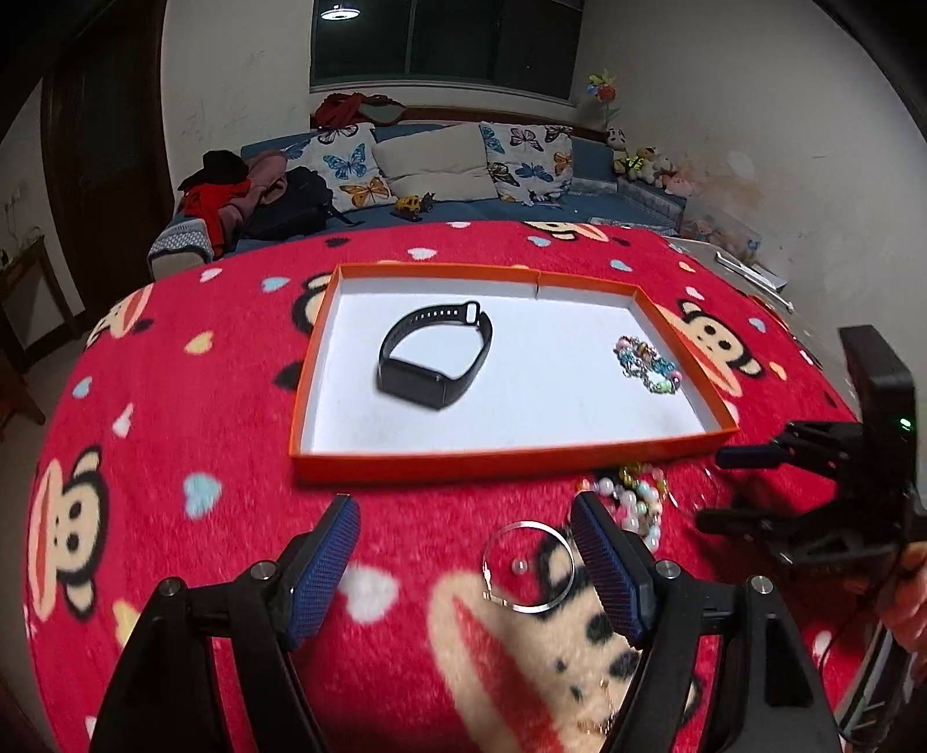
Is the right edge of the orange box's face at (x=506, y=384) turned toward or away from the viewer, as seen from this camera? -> Away.
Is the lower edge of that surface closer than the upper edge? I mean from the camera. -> Yes.
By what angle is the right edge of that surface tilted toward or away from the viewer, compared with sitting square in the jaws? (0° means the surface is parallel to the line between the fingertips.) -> 6° away.
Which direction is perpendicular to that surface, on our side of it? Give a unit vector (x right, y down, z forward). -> [0.12, -0.69, -0.71]
